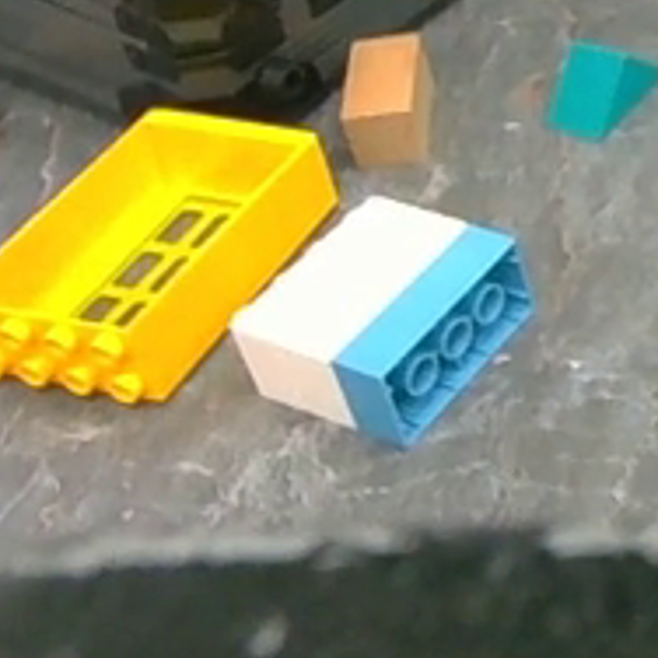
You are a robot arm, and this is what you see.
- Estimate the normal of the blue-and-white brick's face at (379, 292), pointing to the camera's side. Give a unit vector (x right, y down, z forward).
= x=-0.29, y=-0.69, z=-0.67
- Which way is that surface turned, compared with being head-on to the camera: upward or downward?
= upward
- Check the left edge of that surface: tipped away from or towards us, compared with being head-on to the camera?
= away from us
